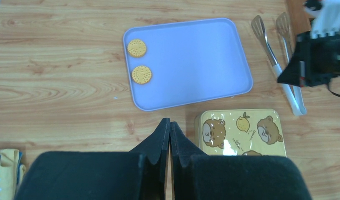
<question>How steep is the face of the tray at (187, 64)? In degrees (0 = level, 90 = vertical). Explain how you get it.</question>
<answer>Normal (right, down, forward): x=0.13, y=-0.23, z=-0.97
Up: x=0.11, y=-0.23, z=-0.97
Result: 1°</answer>
